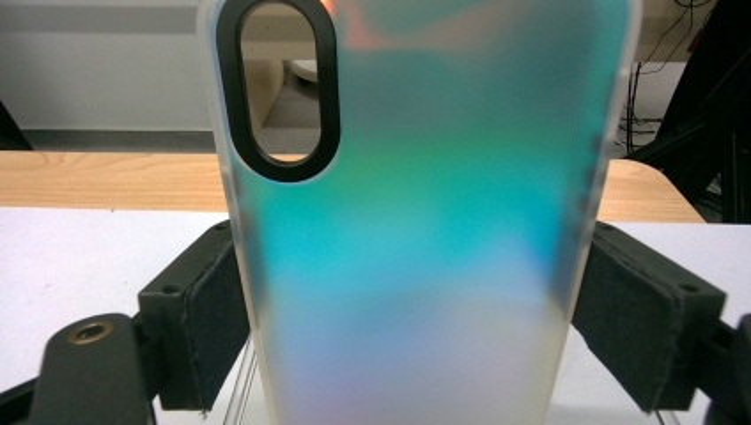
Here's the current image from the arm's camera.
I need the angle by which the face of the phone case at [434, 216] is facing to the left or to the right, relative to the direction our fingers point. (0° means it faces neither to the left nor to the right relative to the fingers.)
2° right
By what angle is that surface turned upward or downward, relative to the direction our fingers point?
7° down
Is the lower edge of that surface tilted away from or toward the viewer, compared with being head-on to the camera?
Away
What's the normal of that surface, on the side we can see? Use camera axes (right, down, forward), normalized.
x=0.03, y=0.43, z=-0.90
